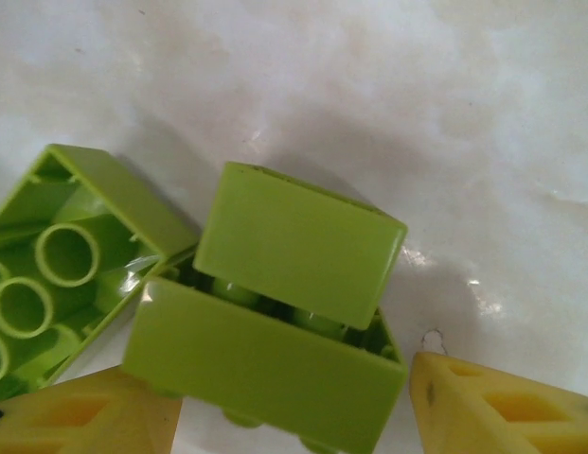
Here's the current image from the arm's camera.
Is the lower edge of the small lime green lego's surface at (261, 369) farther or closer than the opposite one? Farther.
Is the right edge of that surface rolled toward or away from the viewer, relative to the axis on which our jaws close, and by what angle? 2 deg toward.
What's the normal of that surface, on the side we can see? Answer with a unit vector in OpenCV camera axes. x=-0.04, y=0.13, z=-0.99
